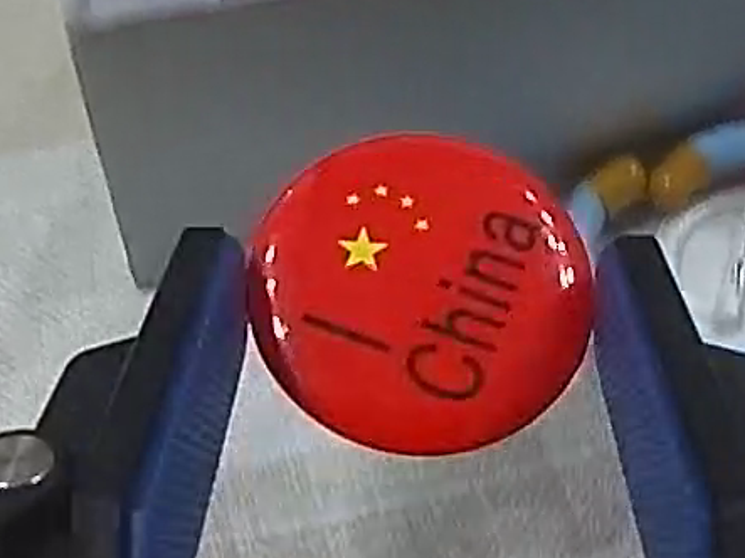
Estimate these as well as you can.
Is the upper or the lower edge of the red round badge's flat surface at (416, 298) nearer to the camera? The lower edge
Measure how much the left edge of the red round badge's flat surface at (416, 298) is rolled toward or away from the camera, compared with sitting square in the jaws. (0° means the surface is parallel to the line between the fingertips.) 1 degree toward the camera
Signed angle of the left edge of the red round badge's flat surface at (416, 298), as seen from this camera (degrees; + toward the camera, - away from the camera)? 3
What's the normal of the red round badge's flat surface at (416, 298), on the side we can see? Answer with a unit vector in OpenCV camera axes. [0.00, -0.38, -0.93]
